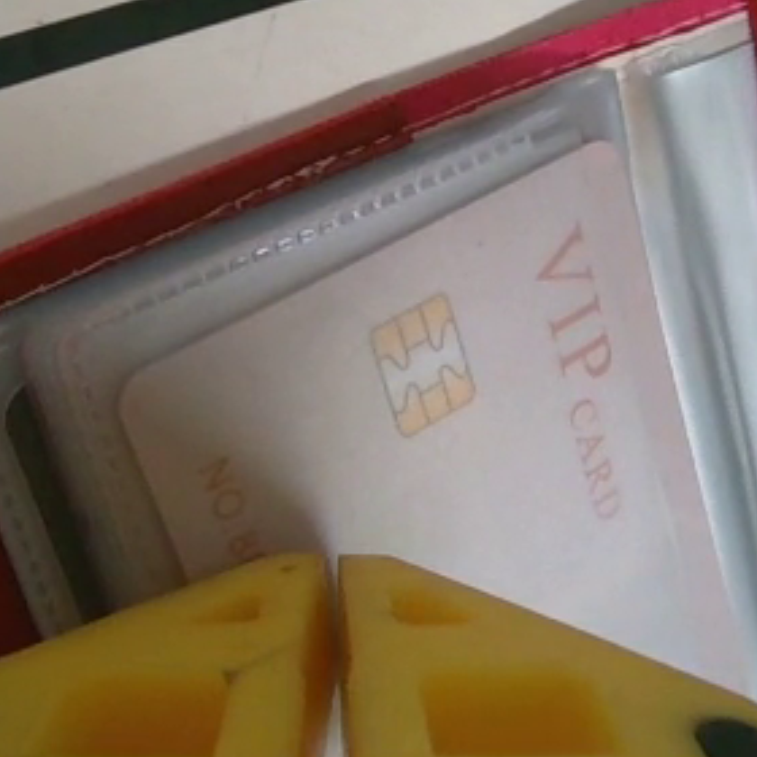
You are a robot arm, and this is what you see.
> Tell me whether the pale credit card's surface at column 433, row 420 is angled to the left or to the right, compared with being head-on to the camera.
to the right
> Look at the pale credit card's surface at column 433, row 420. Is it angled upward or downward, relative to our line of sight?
downward
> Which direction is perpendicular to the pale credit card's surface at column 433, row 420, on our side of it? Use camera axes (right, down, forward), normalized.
[0.54, 0.22, -0.81]
